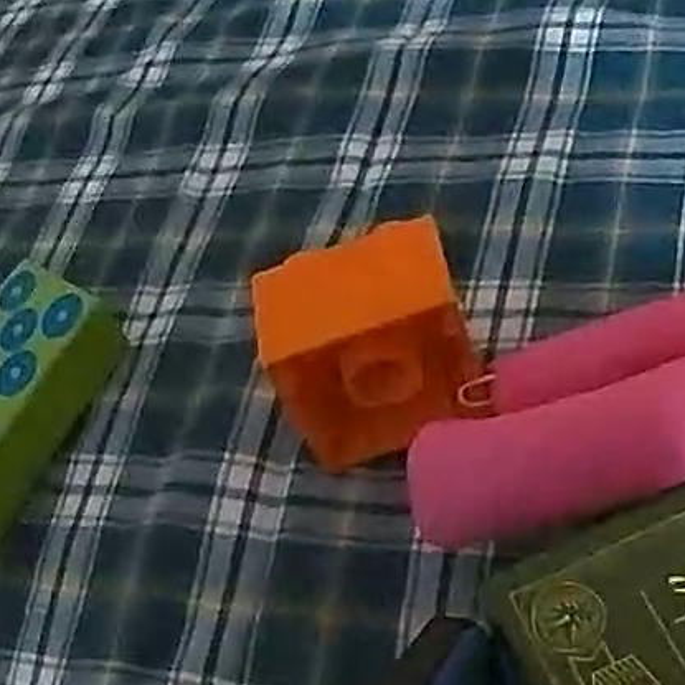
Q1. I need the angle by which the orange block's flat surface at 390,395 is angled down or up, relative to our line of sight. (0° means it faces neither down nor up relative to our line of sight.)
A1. down by 48 deg

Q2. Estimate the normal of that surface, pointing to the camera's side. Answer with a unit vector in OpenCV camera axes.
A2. [0.11, 0.70, -0.71]

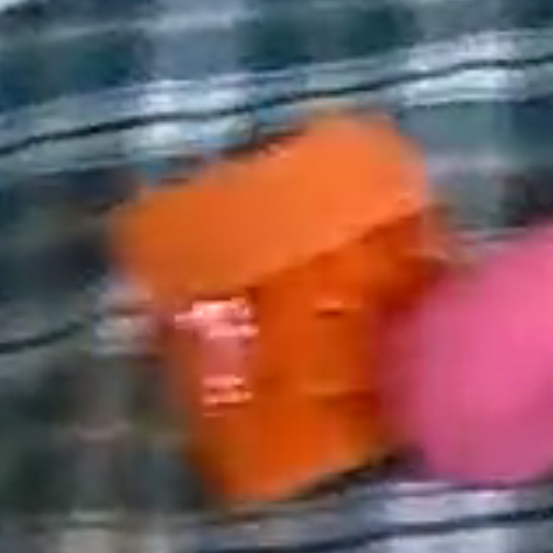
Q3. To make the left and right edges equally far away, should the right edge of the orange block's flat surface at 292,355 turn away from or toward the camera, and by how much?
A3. turn it toward the camera by 19 deg

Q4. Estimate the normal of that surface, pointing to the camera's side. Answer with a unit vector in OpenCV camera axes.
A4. [0.26, 0.53, -0.80]

